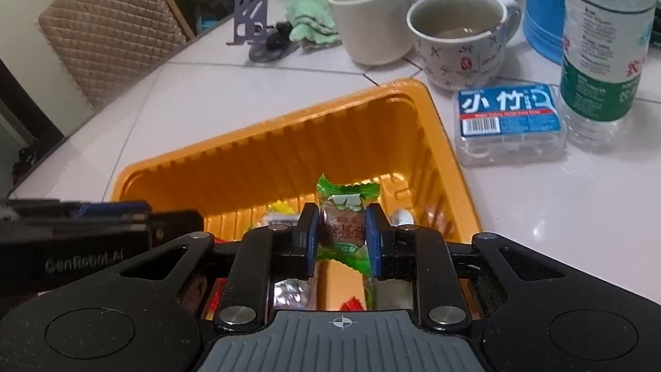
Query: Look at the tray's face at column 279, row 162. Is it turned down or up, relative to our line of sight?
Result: down
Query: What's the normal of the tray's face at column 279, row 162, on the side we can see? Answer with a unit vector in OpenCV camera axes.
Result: (-0.01, 0.66, -0.76)
